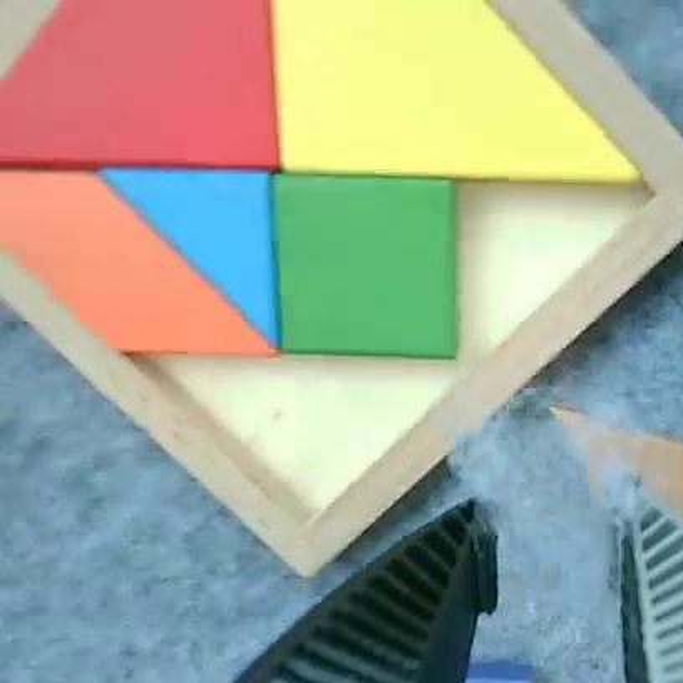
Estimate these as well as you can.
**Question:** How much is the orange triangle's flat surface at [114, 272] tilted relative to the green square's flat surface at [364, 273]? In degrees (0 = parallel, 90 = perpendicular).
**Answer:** 1 degree

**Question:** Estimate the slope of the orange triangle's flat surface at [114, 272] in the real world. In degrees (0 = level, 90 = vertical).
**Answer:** 1 degree

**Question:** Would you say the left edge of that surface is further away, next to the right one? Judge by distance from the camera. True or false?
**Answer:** true

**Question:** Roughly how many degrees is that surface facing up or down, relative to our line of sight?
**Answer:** 7 degrees down

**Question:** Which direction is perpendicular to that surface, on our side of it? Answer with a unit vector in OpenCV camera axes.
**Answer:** (-0.30, 0.17, -0.94)

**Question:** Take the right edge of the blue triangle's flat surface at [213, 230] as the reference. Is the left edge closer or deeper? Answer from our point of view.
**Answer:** deeper

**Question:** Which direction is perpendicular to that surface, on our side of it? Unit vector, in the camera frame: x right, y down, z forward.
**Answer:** (-0.30, 0.16, -0.94)

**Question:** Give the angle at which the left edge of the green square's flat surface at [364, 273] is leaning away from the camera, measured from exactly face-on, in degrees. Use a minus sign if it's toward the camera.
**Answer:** 15

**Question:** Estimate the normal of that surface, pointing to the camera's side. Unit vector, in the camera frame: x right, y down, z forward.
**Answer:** (-0.29, 0.16, -0.94)

